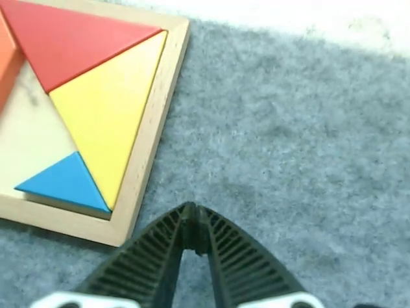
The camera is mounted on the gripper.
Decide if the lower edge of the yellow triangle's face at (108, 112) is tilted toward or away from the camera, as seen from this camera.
toward
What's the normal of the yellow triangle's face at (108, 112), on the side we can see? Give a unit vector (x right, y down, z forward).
[-0.02, -0.21, -0.98]
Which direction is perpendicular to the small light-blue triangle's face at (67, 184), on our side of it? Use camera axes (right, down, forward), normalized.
[-0.02, -0.21, -0.98]
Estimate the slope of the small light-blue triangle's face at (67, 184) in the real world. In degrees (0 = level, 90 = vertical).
1 degree
